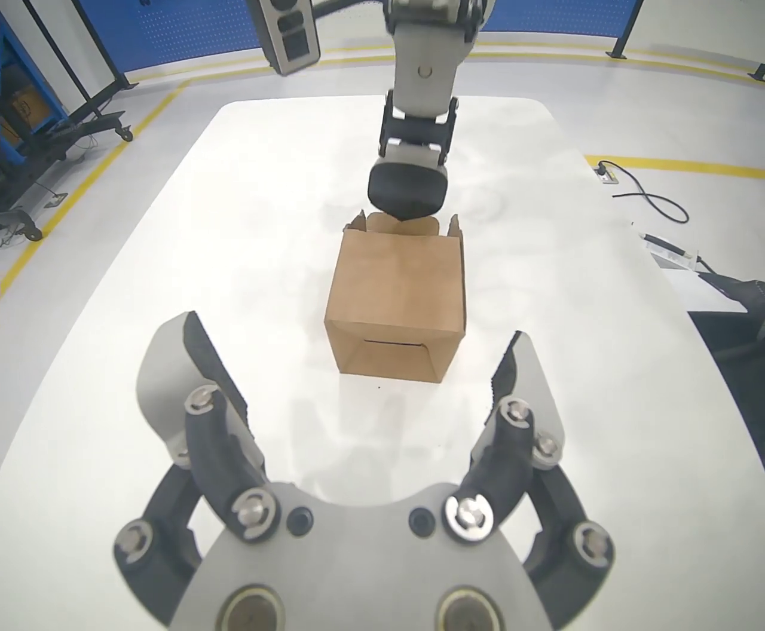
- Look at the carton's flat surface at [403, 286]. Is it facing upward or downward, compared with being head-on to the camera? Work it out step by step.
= Normal (right, down, forward): [0.03, -0.54, -0.84]
Result: upward
